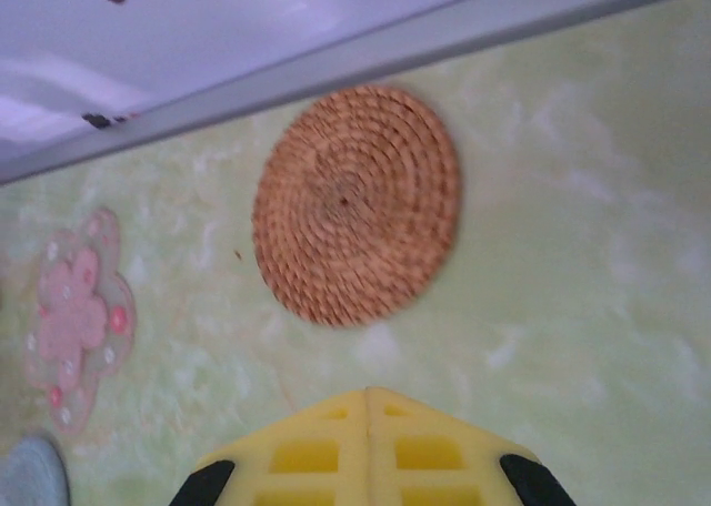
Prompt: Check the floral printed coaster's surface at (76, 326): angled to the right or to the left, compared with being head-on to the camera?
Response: to the left

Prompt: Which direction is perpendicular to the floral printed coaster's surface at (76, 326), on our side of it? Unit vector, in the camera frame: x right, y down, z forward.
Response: [-0.55, -0.12, -0.83]

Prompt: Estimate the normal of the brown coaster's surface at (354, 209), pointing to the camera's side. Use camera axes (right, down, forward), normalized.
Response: [-0.55, -0.12, -0.83]

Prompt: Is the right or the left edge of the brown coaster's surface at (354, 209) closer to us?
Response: the right edge

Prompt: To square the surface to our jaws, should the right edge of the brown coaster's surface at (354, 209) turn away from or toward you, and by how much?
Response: turn it away from me by 32 deg

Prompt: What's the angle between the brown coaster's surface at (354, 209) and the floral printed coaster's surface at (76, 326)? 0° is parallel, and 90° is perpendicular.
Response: 0 deg

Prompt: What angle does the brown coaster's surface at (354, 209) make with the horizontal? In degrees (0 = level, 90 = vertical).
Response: 0 deg

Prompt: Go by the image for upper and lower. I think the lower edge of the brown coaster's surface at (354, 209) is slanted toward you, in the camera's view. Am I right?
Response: yes

